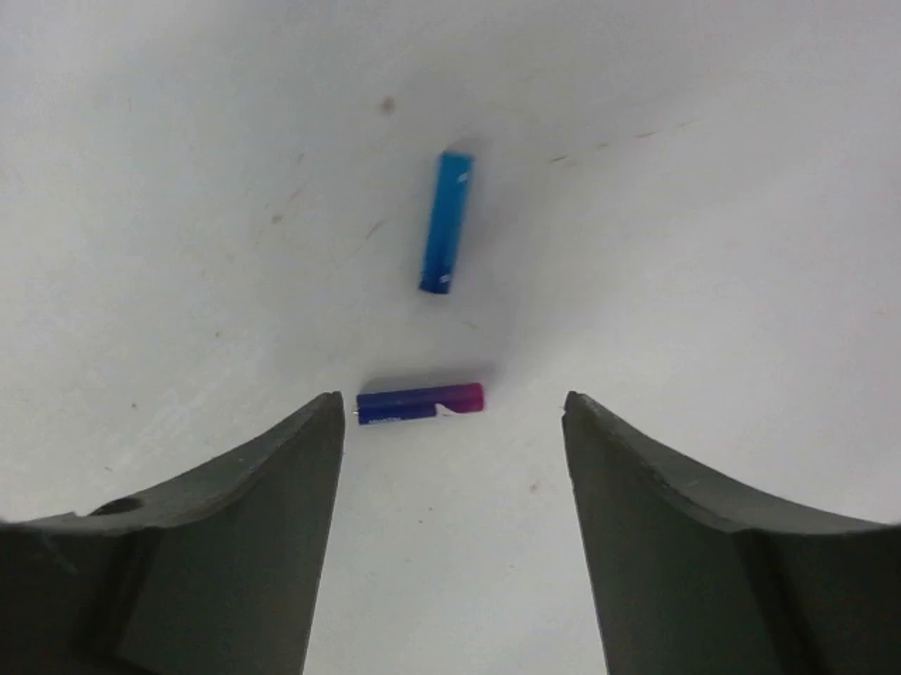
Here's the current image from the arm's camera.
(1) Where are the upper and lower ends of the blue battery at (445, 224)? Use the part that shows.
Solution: (457, 152) and (434, 293)
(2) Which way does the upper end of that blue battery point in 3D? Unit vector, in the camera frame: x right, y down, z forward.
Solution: (0.17, -0.95, -0.25)
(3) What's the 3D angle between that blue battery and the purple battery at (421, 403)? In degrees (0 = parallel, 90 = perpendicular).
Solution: 80°
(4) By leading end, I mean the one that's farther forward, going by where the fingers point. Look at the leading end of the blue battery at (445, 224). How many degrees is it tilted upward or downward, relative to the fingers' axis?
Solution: 54° up
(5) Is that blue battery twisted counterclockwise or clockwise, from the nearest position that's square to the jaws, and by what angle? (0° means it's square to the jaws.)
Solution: 13° CW
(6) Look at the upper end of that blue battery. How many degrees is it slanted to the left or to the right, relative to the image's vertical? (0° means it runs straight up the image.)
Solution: 10° right
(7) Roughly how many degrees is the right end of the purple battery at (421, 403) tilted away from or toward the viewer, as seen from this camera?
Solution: 10° away
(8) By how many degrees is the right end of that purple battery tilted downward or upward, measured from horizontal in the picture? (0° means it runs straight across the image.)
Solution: 6° up
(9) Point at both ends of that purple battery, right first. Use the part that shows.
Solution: (484, 397) and (357, 410)
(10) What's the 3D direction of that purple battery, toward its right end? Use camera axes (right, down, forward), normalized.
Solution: (0.97, -0.08, 0.23)
